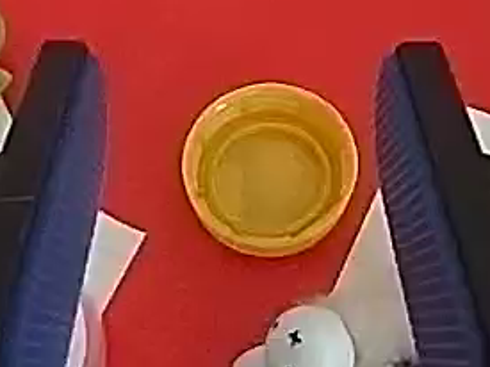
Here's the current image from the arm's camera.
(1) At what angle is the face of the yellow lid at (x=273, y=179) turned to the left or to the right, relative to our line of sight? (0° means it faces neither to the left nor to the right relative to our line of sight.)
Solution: 7° to the left.
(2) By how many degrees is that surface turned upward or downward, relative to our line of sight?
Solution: 2° upward.
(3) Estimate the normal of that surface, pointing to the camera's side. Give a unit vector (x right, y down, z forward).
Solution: (-0.14, -0.03, -0.99)
